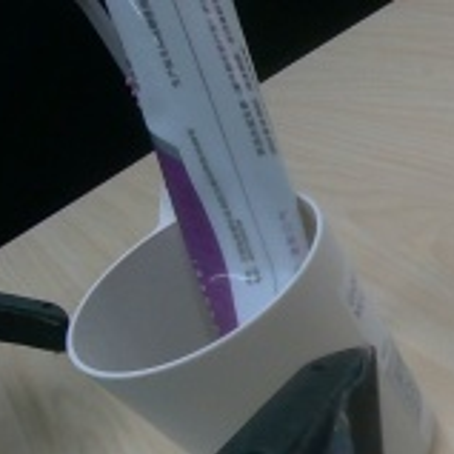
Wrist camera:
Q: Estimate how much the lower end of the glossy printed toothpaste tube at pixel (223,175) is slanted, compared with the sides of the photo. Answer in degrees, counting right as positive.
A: 14
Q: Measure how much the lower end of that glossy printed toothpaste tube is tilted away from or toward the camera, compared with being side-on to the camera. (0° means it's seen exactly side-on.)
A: 4 deg away
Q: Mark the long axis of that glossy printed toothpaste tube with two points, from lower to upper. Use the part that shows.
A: (261,325) and (179,0)
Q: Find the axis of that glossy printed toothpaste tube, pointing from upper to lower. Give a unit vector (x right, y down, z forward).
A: [0.20, 0.97, 0.14]
